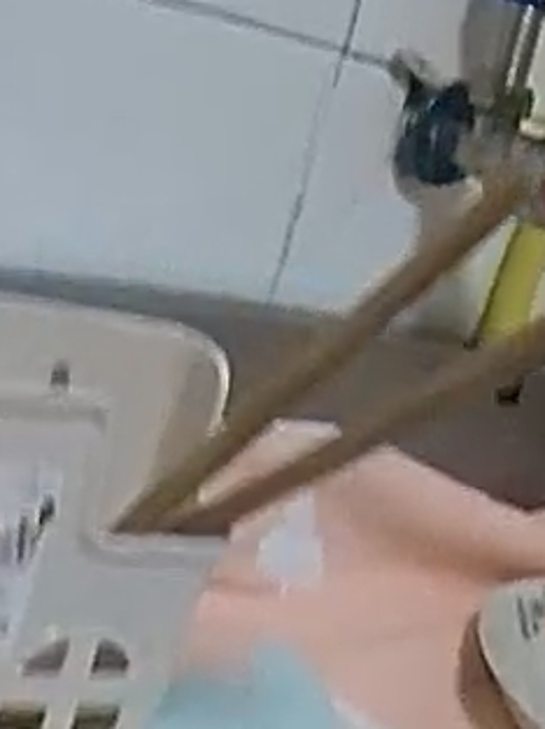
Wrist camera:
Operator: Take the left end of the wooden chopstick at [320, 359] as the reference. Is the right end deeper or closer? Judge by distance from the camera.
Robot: Closer.
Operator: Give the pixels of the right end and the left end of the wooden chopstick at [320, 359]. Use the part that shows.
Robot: [517, 185] and [121, 536]
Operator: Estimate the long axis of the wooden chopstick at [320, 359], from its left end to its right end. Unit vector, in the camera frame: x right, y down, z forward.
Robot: (0.67, -0.62, -0.41)
